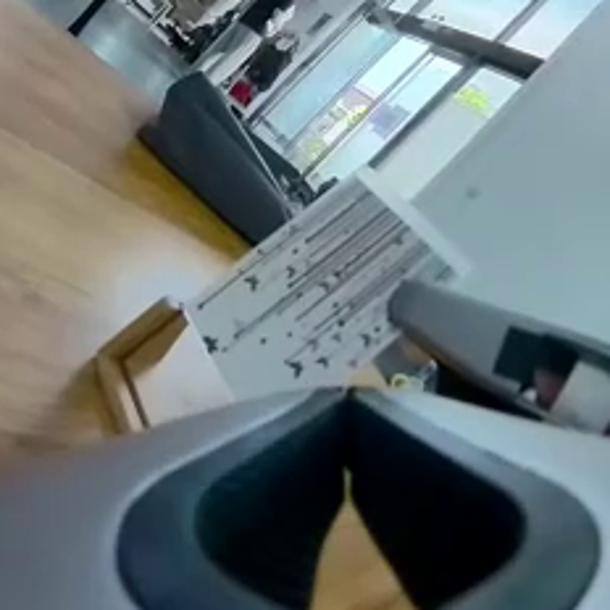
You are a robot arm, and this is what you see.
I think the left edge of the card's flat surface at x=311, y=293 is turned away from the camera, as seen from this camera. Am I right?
Yes.
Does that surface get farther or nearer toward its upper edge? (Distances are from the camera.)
Farther.
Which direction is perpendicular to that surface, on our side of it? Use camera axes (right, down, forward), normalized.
(-0.27, -0.20, -0.94)
